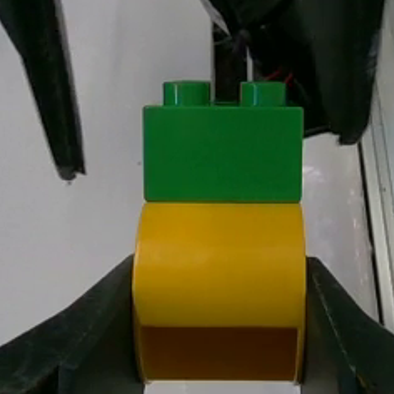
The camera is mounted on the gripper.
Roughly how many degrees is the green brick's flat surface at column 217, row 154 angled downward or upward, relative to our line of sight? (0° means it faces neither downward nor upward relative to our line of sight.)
Downward by 7°.
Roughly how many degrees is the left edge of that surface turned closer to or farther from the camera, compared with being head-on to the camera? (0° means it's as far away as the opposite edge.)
Farther from the camera by 1°.
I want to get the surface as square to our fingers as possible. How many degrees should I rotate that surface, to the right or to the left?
Turn it to the left by 3°.
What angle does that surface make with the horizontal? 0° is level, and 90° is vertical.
46°.
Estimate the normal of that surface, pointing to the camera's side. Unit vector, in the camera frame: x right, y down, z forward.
(-0.04, 0.18, -0.98)
